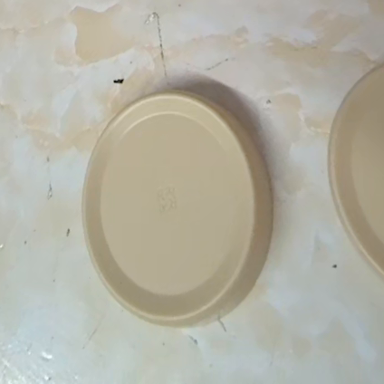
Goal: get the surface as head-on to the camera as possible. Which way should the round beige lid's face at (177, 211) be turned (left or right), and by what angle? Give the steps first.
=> Normal (right, down, forward): [-0.38, 0.02, -0.93]
Result: Turn it right by 23°
